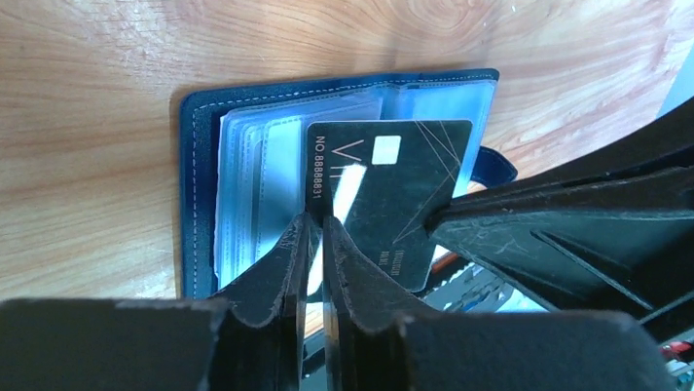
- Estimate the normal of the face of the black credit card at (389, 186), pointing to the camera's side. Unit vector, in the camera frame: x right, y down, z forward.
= x=0.26, y=0.54, z=-0.80
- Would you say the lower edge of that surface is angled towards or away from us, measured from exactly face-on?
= away
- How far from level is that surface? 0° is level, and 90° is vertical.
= 28 degrees
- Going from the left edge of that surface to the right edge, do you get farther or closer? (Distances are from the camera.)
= farther
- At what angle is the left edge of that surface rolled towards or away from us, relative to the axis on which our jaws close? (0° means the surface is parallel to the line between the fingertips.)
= towards by 12 degrees
